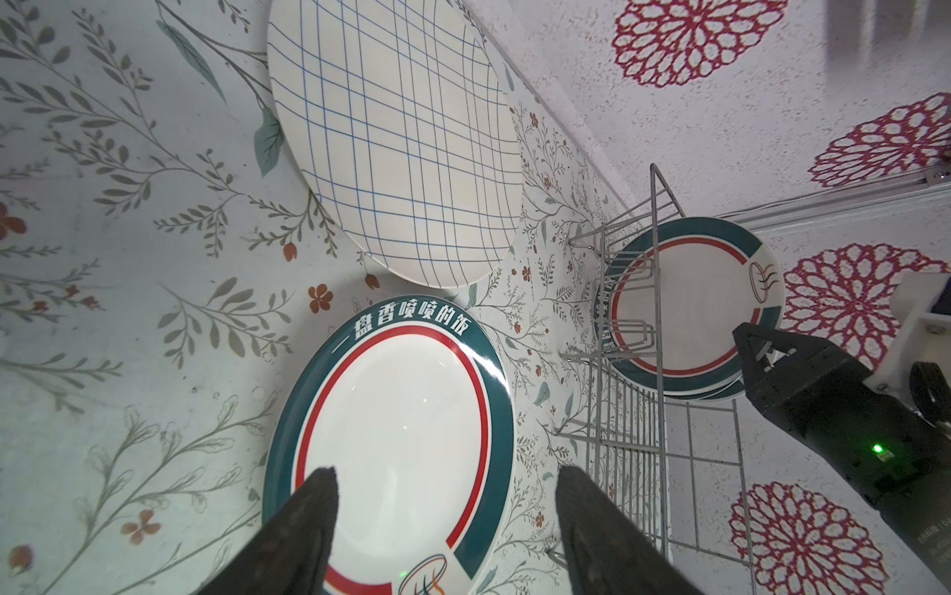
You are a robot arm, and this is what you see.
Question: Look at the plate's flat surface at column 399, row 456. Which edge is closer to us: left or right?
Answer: the left edge

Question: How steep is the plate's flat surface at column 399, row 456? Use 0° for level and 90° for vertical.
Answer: 2°

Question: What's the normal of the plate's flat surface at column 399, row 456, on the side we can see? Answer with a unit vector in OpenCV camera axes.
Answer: (0.73, -0.15, -0.66)

